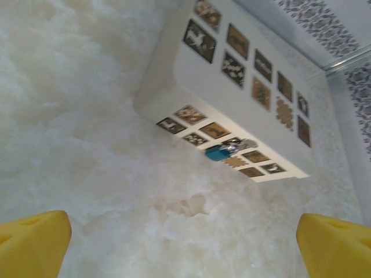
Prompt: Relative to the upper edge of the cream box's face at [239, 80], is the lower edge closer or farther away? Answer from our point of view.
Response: Closer

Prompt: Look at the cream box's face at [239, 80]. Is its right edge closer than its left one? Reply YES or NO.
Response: NO

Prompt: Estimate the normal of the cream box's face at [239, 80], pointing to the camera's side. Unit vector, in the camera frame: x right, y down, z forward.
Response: x=0.60, y=-0.26, z=-0.76

